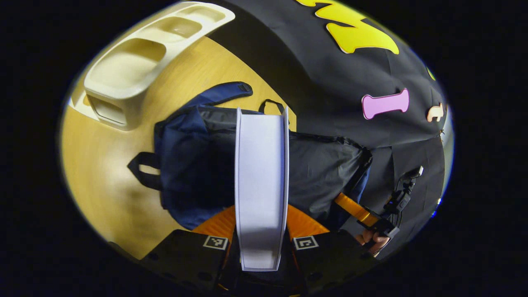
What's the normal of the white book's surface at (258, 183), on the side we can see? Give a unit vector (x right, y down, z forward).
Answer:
x=0.05, y=-0.12, z=-0.99
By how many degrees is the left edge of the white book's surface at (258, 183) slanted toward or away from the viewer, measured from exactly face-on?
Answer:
toward by 1 degree
